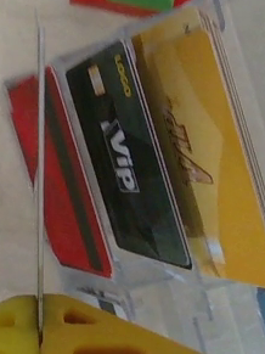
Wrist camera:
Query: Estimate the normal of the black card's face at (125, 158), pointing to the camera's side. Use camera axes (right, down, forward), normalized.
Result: x=-0.79, y=0.31, z=-0.53
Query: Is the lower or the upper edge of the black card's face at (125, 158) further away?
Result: the lower edge
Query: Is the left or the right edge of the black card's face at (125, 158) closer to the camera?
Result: the right edge
